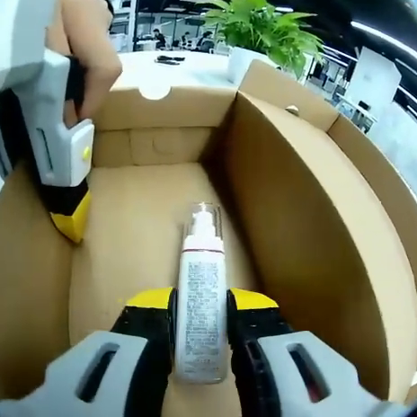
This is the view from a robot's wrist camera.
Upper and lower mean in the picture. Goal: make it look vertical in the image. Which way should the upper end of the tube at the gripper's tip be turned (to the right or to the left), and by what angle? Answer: turn it 2° left
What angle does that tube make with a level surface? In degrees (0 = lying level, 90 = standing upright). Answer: 5°
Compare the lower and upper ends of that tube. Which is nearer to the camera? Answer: lower
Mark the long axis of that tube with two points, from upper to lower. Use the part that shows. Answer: (x=203, y=203) and (x=198, y=383)
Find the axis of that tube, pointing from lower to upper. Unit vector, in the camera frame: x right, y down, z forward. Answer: x=-0.01, y=-0.74, z=0.68
